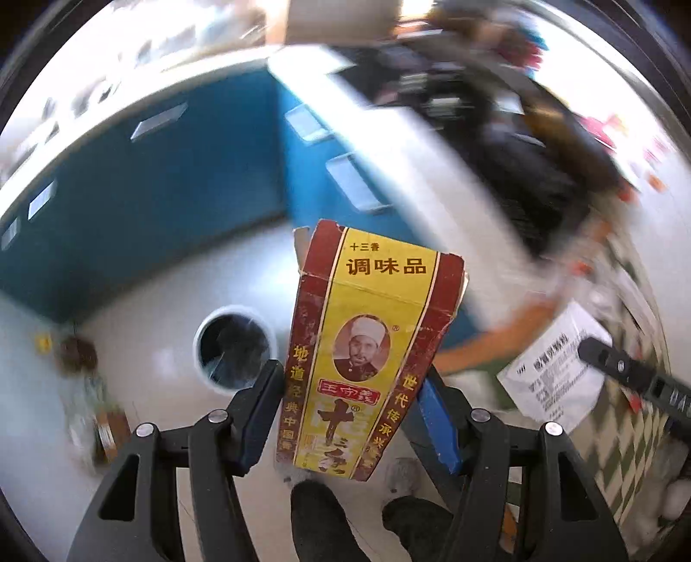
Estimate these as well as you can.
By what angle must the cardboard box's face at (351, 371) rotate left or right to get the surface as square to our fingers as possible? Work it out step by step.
Normal (right, down, forward): [-0.10, 0.29, -0.95]
Fingers: [0.00, -0.22, 0.98]
Result: turn it 6° right
